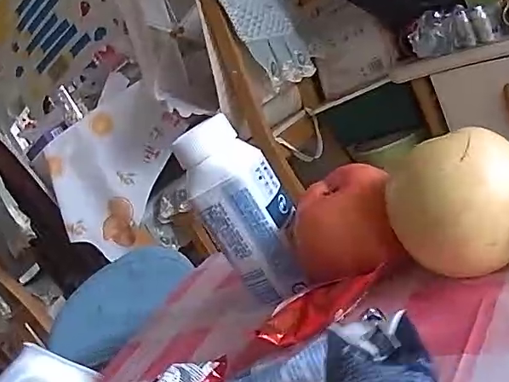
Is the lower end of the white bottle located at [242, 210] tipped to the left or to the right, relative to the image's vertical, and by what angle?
to the right by 24°

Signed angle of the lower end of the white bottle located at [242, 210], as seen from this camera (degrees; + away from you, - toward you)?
10

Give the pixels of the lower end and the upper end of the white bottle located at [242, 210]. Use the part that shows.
[283, 300] and [203, 120]

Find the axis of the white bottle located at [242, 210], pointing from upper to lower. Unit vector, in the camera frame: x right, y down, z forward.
x=0.40, y=0.91, z=0.14

